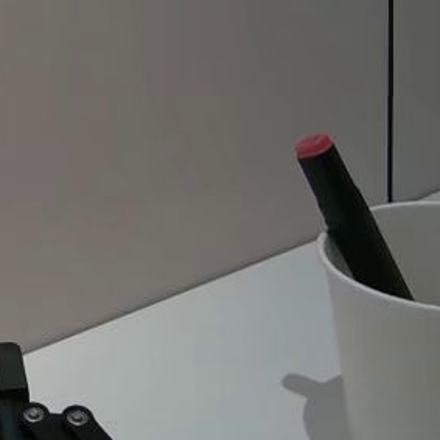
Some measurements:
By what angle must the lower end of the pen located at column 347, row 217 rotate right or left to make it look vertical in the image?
turn it 27 degrees left
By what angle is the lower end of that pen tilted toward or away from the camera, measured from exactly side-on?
26 degrees away
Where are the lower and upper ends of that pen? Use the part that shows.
column 392, row 304 and column 307, row 137
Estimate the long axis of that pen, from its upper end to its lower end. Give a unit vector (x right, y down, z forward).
[0.40, 0.83, 0.38]
